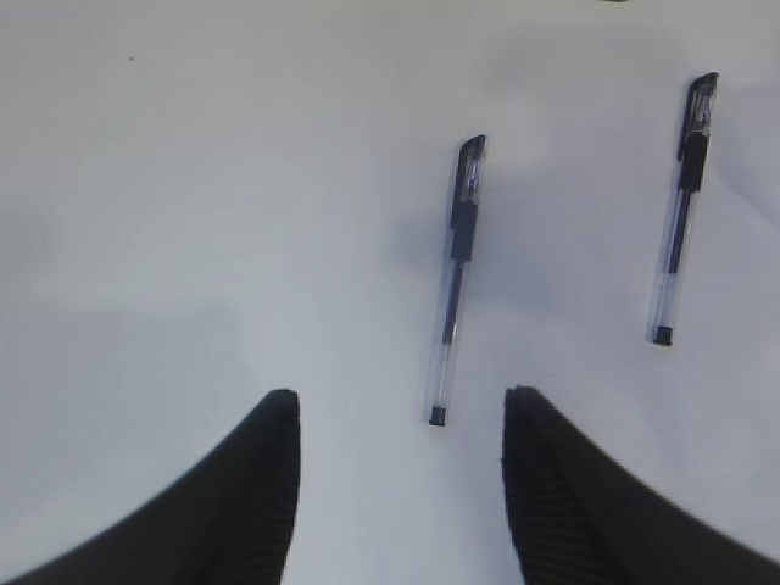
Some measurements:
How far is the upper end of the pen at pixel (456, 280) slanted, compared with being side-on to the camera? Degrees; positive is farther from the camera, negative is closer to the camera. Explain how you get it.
Ends: upper (474, 134); lower (438, 426)
Axis, lower to upper (right, down, forward): x=0.13, y=-0.99, z=0.11
Result: 8

